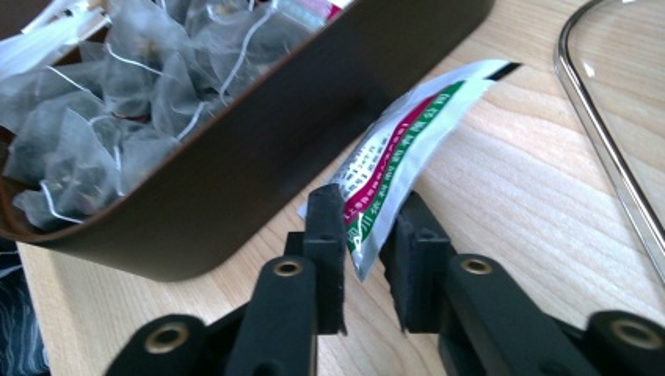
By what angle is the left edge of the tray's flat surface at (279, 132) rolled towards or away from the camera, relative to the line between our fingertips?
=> 40° towards
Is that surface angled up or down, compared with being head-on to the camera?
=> down
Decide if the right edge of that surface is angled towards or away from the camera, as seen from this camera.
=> away
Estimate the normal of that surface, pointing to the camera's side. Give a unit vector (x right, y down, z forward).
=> (0.64, 0.60, -0.48)
